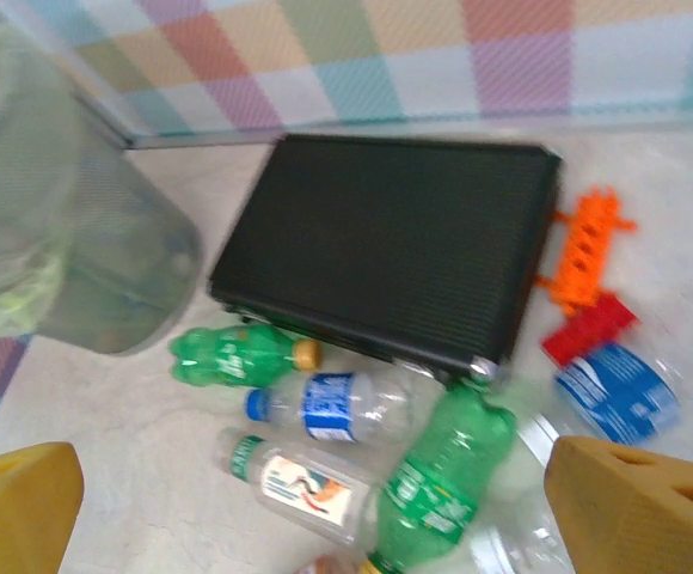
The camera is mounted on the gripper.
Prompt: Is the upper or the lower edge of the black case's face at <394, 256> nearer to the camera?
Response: lower

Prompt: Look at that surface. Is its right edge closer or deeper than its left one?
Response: closer

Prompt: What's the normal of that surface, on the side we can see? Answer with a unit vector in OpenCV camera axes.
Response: (-0.37, -0.40, -0.84)

